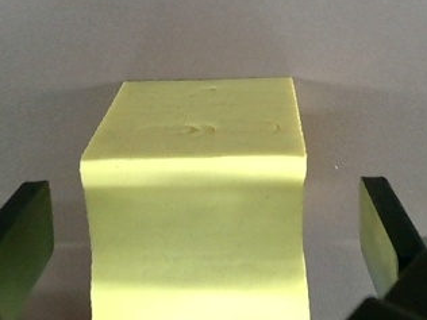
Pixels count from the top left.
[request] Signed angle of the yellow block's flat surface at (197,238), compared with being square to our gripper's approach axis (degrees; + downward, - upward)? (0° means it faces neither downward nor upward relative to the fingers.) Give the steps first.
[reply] Normal (right, down, forward): [-0.06, 0.44, -0.90]
Fingers: [0.04, -0.40, 0.91]
Result: 2
